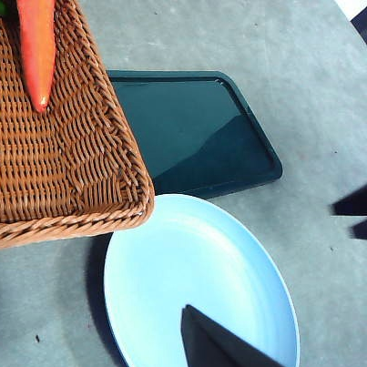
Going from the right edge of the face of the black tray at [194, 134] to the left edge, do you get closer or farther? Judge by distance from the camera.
Closer.
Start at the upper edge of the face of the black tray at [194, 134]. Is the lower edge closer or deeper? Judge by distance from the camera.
Closer.
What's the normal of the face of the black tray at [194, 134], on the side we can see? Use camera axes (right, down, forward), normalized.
[0.59, -0.49, -0.64]
